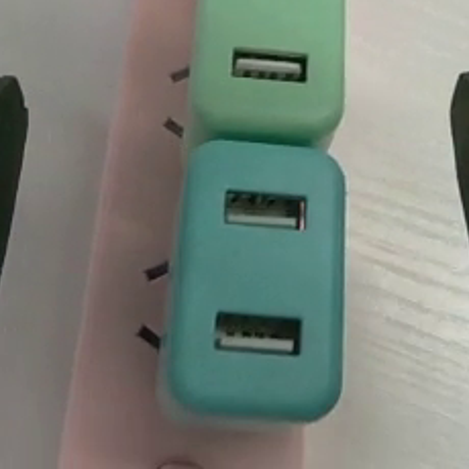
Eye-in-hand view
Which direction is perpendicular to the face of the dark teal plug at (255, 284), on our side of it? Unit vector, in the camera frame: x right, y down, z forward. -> x=-0.01, y=-0.22, z=-0.98
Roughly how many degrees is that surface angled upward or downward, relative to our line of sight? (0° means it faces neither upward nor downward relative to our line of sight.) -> 10 deg upward.
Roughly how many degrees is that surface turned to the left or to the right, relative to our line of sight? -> 1 deg to the right.
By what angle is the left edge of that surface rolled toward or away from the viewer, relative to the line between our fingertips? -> 1 deg toward the viewer.
